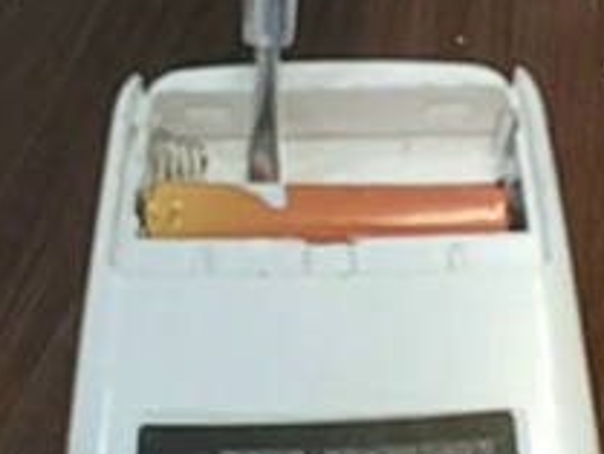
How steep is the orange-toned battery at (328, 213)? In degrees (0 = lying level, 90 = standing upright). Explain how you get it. Ends: left (145, 217); right (510, 205)
Axis, right to left (right, down, forward): x=-1.00, y=0.03, z=0.02
Up: x=-0.34, y=-0.56, z=-0.76
Result: 18 deg
